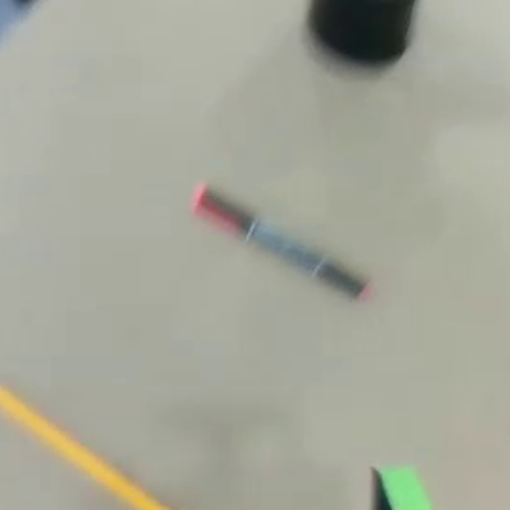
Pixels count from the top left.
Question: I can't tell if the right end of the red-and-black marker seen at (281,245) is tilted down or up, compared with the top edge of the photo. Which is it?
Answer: Down.

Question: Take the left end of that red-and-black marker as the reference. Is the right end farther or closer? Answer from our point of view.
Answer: Closer.

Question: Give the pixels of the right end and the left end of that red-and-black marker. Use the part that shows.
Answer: (369,296) and (193,195)

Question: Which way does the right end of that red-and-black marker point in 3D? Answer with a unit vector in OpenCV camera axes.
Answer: x=0.85, y=0.49, z=-0.18

